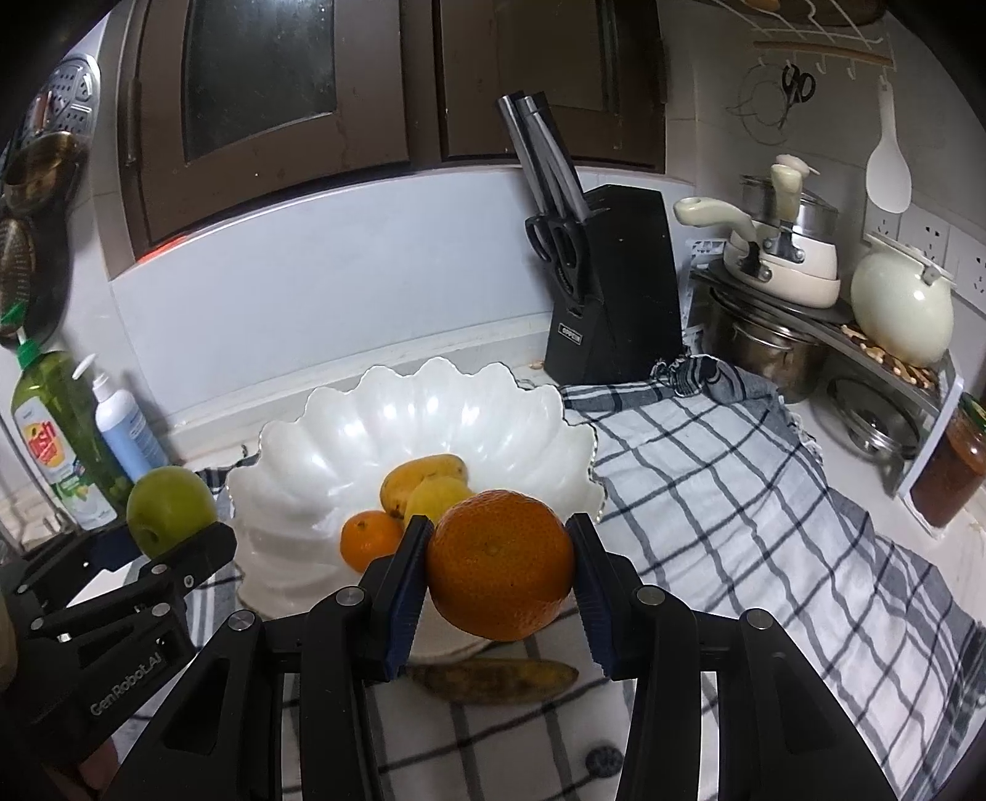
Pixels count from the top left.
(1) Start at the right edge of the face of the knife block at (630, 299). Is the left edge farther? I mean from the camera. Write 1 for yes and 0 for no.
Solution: 0
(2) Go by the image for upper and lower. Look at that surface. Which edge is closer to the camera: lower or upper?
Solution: upper
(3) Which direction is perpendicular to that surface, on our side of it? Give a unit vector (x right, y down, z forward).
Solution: x=0.37, y=0.50, z=-0.78
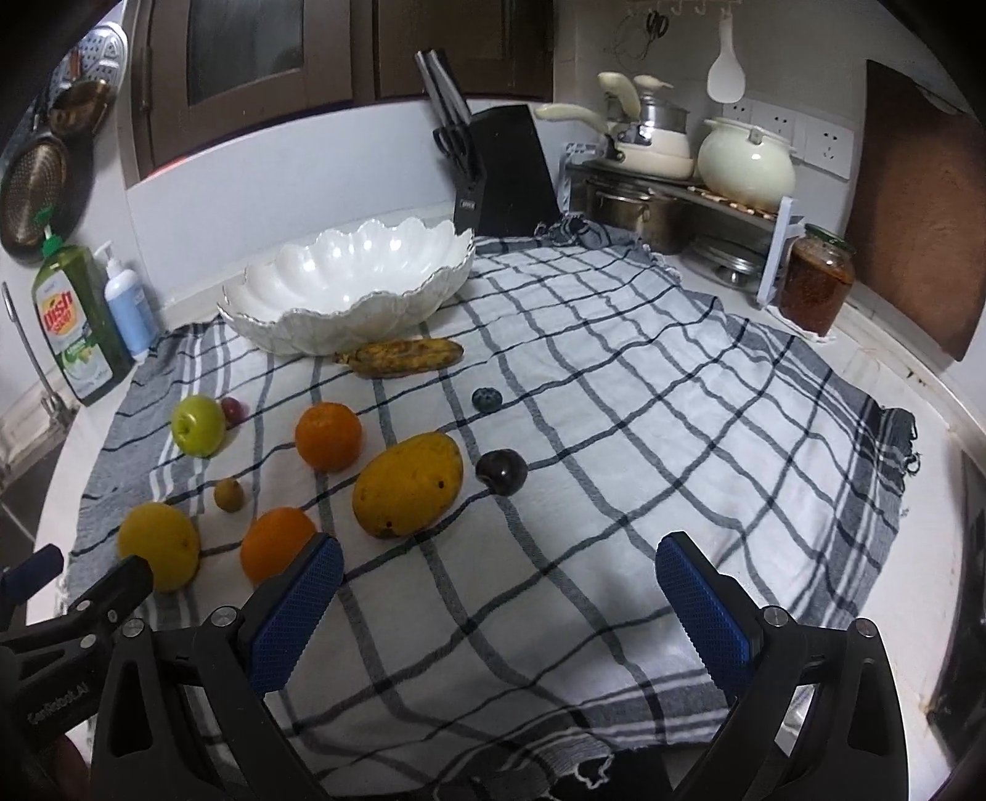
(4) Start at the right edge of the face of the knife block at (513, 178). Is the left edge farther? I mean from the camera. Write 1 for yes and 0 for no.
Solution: 0
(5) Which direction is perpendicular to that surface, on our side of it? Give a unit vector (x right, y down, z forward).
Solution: x=0.50, y=0.56, z=-0.66
